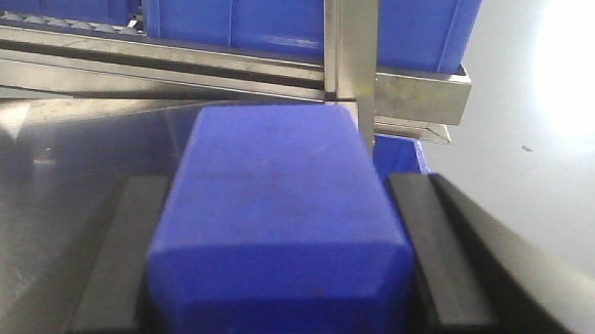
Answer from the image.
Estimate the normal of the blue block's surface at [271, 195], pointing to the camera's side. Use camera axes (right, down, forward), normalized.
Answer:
[-0.01, -0.85, -0.52]
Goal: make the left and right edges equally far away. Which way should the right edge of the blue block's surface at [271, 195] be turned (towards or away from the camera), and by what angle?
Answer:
turn it 3° away from the camera
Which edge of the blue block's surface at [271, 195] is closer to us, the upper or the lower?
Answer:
the lower edge
